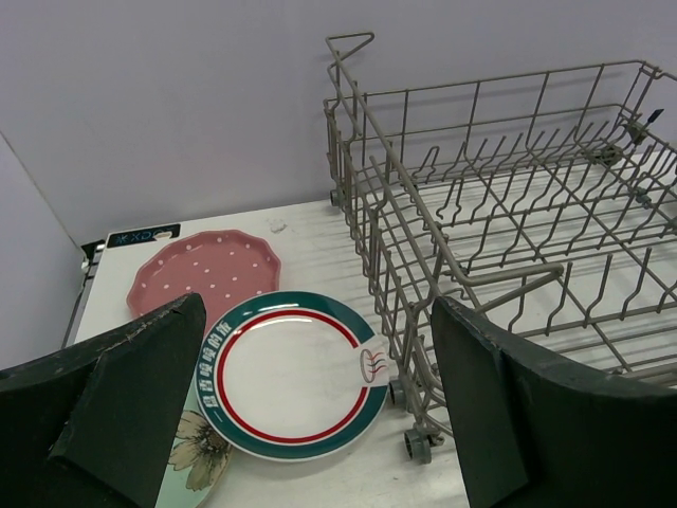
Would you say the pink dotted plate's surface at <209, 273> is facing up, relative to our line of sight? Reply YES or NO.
YES
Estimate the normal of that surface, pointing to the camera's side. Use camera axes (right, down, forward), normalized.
(-0.03, -0.70, -0.71)
